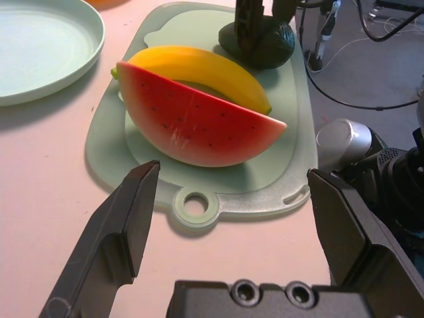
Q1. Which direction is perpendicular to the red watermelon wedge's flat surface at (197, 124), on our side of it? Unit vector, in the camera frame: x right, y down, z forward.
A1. (-0.20, 0.43, -0.88)

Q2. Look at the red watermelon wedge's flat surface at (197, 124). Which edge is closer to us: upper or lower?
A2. Upper

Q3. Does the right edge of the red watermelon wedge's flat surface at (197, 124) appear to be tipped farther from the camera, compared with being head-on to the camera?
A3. No

